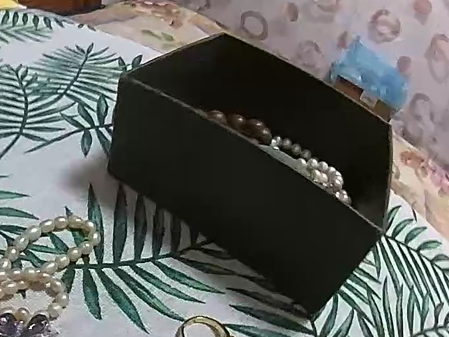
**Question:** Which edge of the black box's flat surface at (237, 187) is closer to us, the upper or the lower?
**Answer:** the upper edge

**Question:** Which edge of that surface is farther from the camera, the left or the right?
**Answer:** the left edge

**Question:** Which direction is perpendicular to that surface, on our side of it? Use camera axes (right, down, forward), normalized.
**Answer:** [-0.41, 0.42, -0.81]

